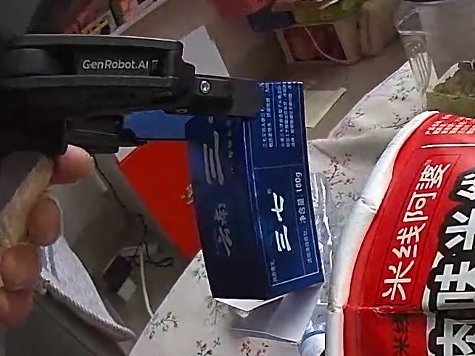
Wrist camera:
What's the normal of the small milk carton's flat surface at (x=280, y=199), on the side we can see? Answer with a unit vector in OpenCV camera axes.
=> [0.38, -0.14, -0.92]
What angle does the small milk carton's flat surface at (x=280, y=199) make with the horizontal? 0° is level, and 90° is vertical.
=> 71°
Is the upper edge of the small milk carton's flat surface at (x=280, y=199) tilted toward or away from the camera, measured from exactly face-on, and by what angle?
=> away from the camera by 6°
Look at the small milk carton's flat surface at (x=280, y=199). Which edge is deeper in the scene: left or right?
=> the right edge
